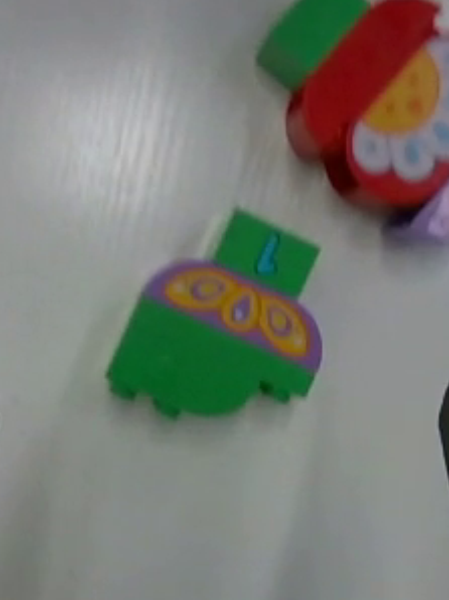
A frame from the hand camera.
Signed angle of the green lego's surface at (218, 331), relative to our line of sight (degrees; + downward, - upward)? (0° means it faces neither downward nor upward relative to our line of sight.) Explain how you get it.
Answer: Normal (right, down, forward): x=0.09, y=0.02, z=-1.00
Result: 3
